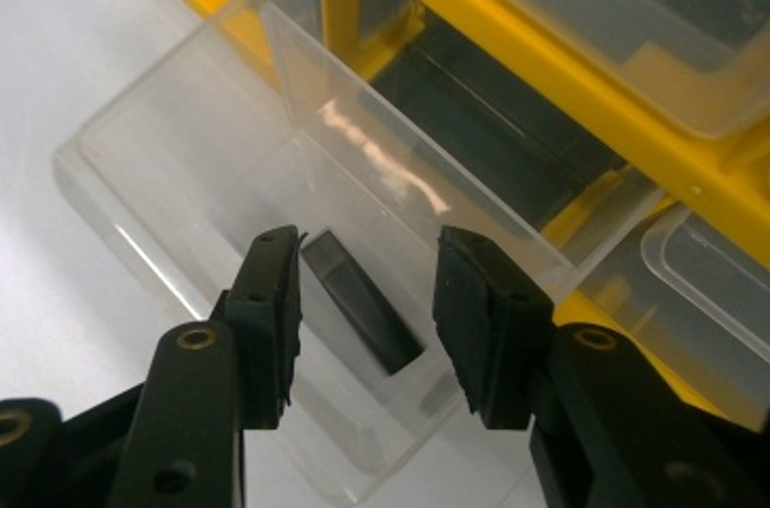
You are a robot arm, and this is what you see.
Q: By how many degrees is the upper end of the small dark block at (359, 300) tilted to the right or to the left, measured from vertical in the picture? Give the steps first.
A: Ends: upper (313, 238); lower (408, 364)
Result: 37° to the left.
